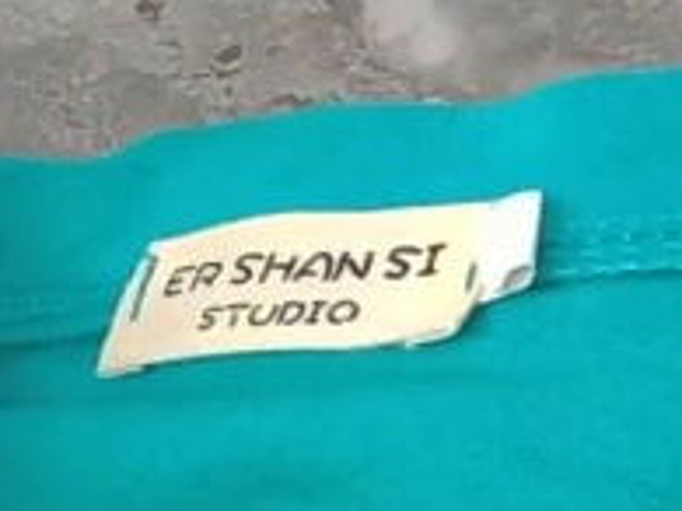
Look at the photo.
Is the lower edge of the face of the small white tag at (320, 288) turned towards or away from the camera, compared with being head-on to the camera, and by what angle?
Towards by 32°.
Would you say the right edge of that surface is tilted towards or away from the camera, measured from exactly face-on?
Towards.
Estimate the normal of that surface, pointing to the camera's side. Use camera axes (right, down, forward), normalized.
x=-0.45, y=-0.49, z=-0.75
